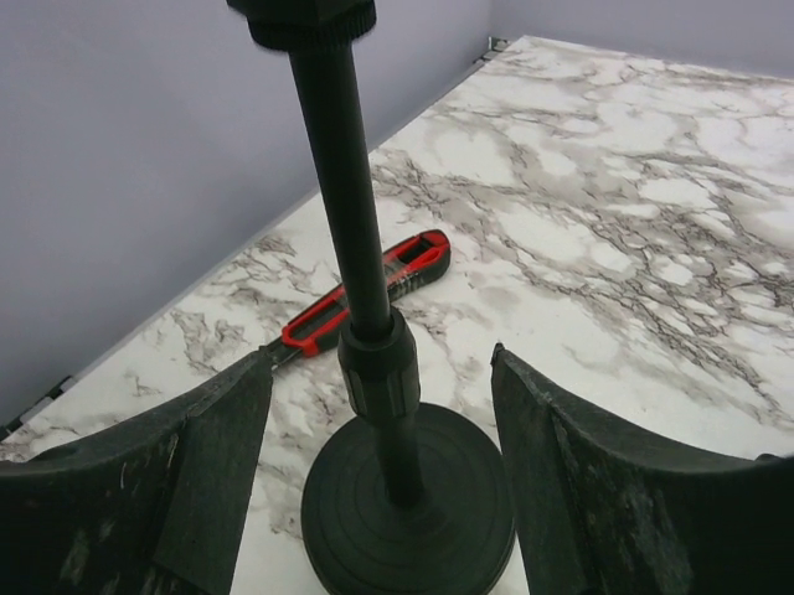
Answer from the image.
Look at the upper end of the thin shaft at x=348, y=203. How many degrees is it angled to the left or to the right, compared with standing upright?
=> 0 degrees.
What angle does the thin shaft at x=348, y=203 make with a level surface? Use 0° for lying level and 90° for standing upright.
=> 90 degrees.
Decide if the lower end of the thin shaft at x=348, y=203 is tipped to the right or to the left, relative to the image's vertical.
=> To the right.
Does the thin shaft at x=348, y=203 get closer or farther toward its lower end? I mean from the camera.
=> Farther.
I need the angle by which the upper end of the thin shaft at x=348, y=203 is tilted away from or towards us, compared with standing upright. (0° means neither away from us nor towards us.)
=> 0 degrees.
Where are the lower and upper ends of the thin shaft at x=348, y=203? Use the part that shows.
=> x=376, y=340 and x=318, y=50
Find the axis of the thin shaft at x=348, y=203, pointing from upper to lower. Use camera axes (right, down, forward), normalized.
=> [0.09, 0.67, 0.74]
